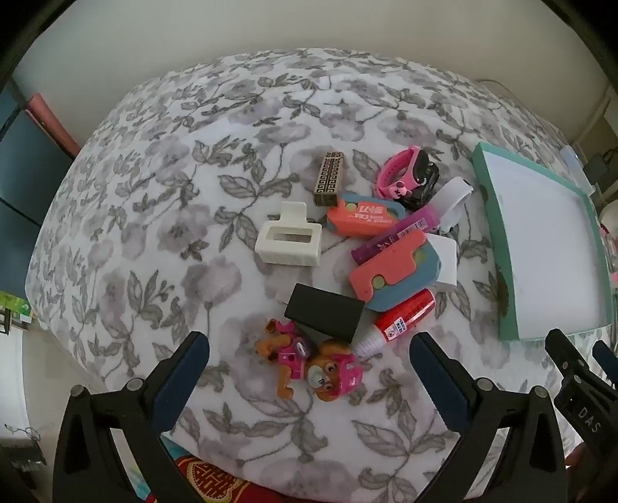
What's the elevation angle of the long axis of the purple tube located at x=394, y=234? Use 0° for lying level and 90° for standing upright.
27°
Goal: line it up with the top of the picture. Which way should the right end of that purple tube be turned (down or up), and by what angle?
turn it down by 30°
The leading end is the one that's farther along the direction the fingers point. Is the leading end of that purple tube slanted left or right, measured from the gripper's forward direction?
left
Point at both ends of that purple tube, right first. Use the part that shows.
x=435, y=210 and x=352, y=258
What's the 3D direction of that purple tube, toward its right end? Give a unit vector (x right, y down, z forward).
[0.79, -0.49, -0.38]
